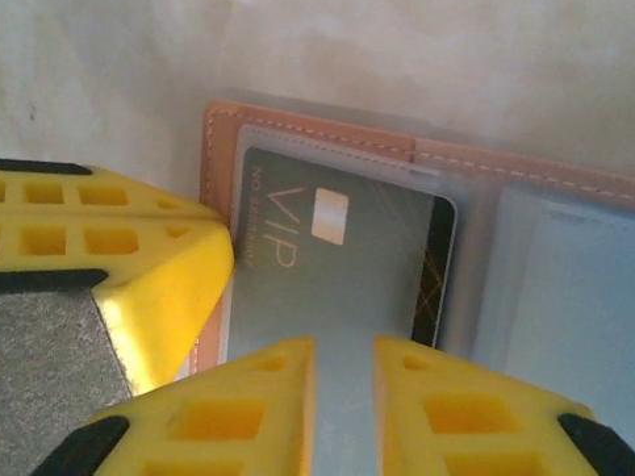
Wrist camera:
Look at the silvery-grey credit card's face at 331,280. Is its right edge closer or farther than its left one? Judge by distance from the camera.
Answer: Closer.
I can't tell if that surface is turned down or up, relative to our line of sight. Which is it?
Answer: Down.
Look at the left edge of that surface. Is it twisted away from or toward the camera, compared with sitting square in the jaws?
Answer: Away.
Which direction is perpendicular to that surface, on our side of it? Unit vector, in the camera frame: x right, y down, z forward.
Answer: (-0.60, 0.17, -0.78)
